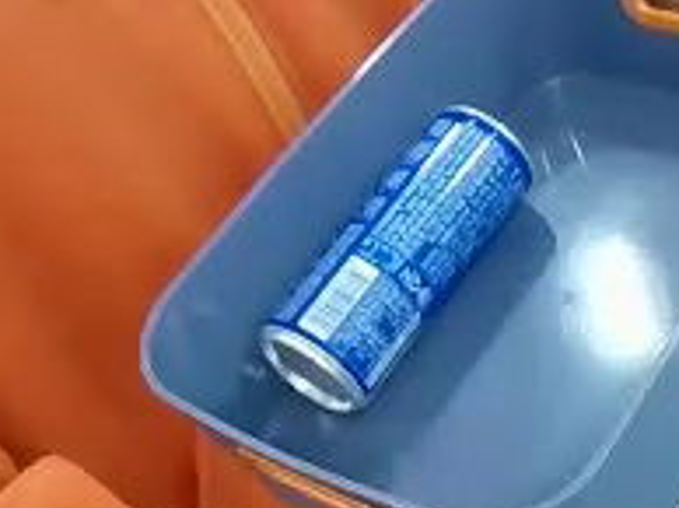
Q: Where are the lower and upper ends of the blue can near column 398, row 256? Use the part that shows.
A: column 301, row 392 and column 499, row 123
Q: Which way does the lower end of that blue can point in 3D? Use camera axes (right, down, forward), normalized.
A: (-0.56, 0.74, -0.37)
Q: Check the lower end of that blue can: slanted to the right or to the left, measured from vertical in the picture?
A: left
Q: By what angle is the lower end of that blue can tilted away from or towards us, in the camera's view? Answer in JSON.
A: {"direction": "towards", "degrees": 24}
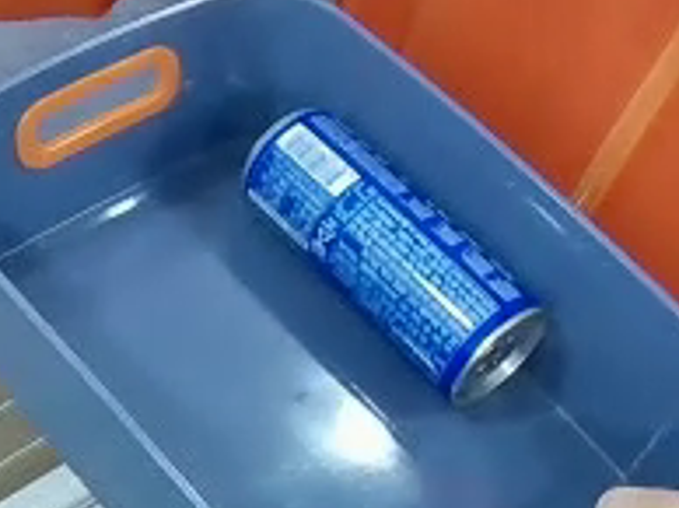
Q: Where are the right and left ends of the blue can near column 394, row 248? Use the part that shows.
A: column 514, row 371 and column 270, row 128
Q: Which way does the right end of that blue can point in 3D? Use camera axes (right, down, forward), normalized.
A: (0.64, 0.65, -0.41)
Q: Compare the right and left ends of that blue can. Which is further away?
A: left
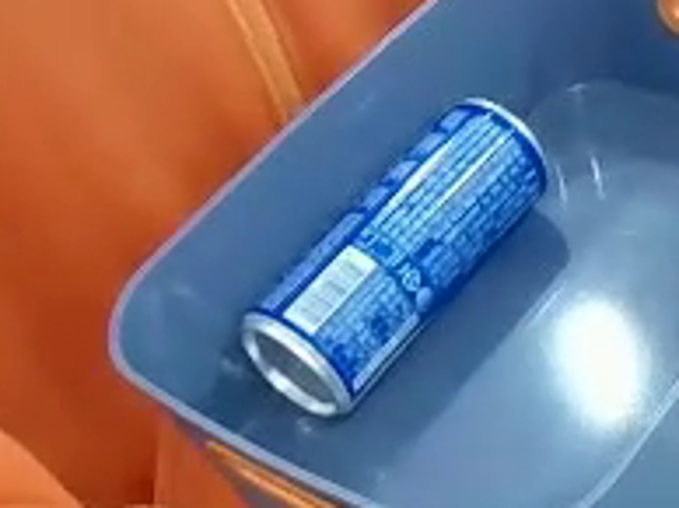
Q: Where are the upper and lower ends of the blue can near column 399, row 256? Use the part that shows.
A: column 525, row 126 and column 276, row 389
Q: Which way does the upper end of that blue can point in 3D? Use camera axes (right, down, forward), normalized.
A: (0.63, -0.66, 0.41)
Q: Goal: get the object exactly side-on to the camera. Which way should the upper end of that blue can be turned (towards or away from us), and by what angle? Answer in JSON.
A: {"turn": "towards", "degrees": 26}
